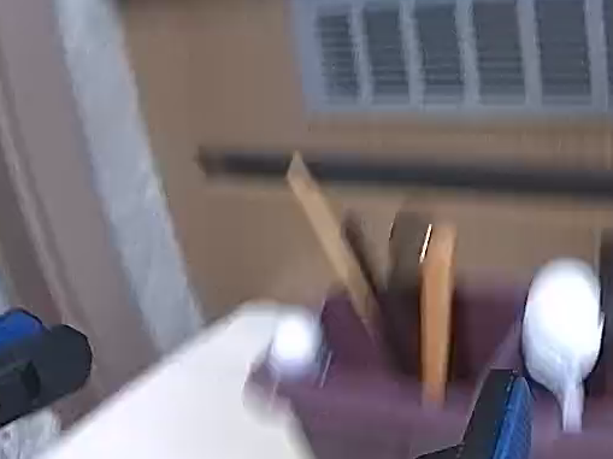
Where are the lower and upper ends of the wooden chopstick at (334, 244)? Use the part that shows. (380, 330) and (290, 157)
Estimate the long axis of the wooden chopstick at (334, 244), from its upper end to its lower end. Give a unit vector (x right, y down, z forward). x=0.43, y=0.84, z=-0.33
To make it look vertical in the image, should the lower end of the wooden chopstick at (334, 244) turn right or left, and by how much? turn it 27 degrees left
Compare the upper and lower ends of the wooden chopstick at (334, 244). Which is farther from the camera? the upper end
